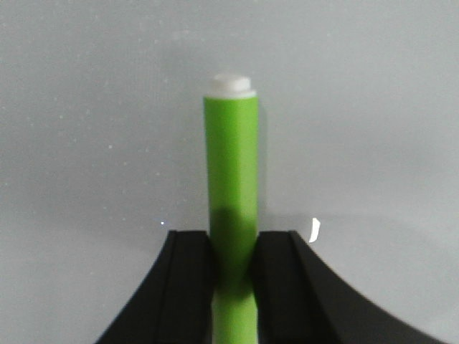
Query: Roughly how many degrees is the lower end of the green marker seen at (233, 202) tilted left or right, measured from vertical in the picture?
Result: Right by 1 degree
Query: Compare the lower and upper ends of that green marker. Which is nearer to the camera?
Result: Upper
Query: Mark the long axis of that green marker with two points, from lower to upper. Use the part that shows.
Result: (235, 343) and (230, 74)
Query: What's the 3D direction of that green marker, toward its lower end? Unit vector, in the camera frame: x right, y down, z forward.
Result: [0.02, 0.92, 0.39]
